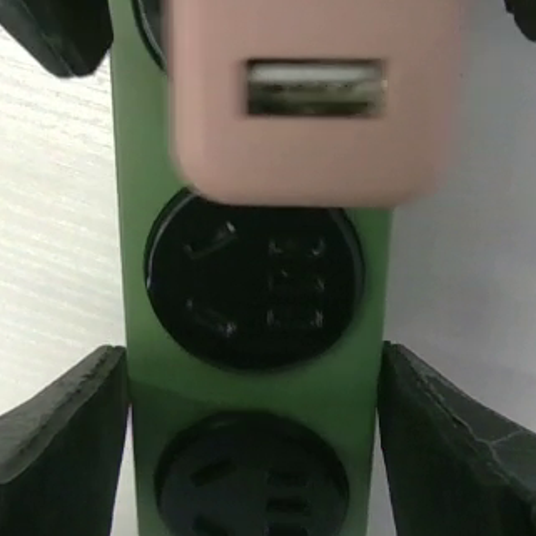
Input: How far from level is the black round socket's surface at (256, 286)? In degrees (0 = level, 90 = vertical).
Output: 3 deg.
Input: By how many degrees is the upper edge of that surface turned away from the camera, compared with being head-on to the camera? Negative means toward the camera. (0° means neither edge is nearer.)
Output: -22
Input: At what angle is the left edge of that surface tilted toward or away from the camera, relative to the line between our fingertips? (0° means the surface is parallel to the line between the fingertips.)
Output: Away by 3 deg.
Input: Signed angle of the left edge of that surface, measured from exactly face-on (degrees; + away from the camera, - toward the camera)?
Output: 4
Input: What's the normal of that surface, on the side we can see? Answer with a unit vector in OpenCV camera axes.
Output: (-0.04, 0.35, -0.93)
